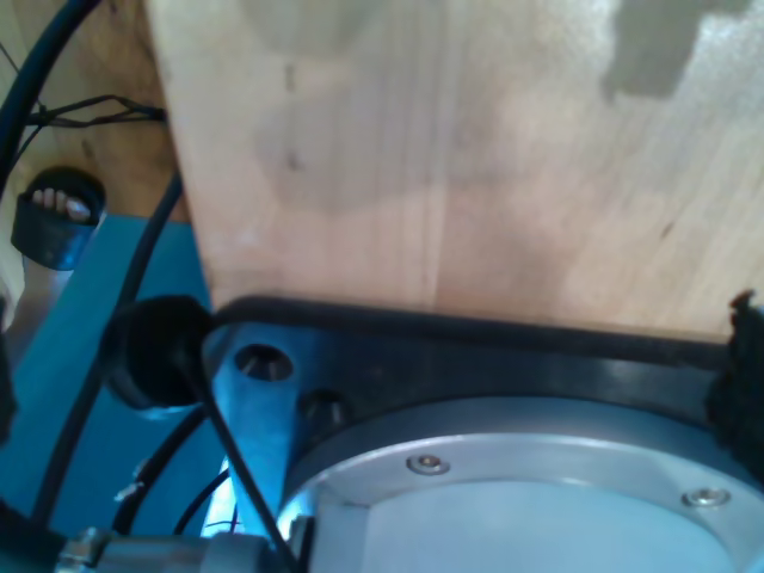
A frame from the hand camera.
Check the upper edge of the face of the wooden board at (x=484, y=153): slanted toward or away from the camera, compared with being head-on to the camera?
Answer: toward the camera
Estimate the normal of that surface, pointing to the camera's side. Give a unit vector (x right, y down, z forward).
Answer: x=-0.12, y=0.71, z=-0.70
